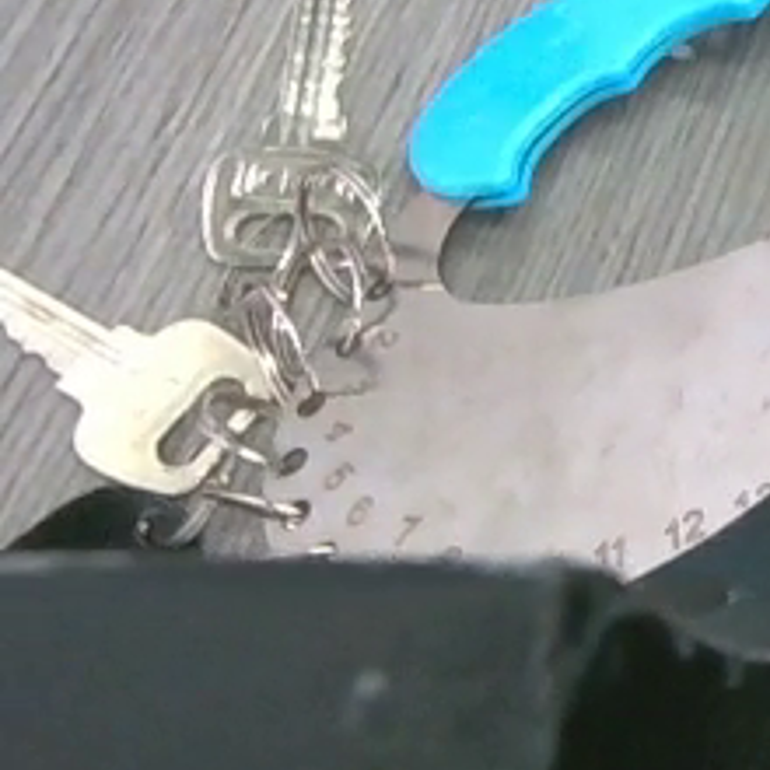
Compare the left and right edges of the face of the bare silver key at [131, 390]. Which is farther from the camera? the left edge
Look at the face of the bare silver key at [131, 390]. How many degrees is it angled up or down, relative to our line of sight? up by 14 degrees
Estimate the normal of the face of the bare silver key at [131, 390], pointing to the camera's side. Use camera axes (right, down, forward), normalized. (-0.22, -0.22, -0.95)
